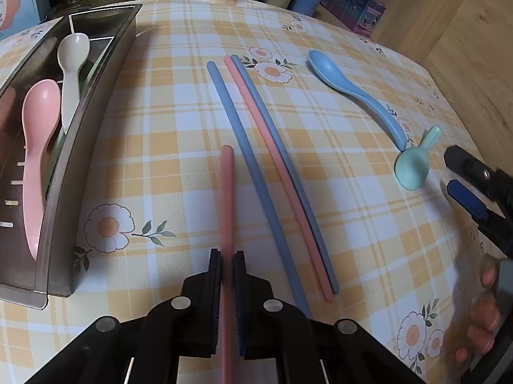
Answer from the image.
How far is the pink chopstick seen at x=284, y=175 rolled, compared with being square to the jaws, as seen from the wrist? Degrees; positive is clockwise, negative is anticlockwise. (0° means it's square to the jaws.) -20
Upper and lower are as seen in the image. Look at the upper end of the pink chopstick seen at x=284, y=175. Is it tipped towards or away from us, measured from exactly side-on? away
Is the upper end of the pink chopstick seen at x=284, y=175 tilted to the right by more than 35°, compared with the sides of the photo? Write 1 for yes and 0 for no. 0
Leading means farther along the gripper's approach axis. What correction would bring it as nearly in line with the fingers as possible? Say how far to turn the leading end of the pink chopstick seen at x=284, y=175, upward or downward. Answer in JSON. {"turn": "down", "degrees": 50}
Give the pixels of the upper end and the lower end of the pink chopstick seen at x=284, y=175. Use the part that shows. x=226, y=55 and x=330, y=301
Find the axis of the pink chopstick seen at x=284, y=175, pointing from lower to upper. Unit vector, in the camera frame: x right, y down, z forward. (-0.31, -0.87, 0.37)
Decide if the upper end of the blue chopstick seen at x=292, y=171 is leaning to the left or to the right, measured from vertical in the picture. left
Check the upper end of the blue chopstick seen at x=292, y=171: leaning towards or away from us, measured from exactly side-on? away
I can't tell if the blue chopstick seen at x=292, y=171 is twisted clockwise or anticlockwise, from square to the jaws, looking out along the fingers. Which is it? anticlockwise
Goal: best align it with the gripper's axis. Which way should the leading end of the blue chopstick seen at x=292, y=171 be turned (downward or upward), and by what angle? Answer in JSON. {"turn": "down", "degrees": 50}
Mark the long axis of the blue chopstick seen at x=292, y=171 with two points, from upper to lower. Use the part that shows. x=233, y=54 and x=337, y=293
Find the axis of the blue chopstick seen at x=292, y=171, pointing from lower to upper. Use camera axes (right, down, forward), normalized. (-0.31, -0.88, 0.37)
